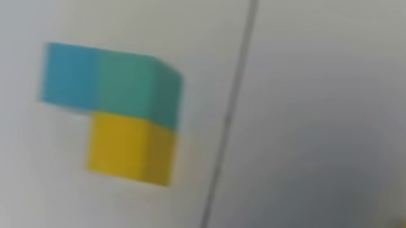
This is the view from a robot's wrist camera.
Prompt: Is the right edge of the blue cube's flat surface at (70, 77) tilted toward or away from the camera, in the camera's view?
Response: Toward.

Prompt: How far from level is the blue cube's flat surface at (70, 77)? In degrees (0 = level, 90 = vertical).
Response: 3°.

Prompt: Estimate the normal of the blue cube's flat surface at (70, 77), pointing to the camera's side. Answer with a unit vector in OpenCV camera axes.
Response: x=-0.39, y=-0.09, z=-0.92

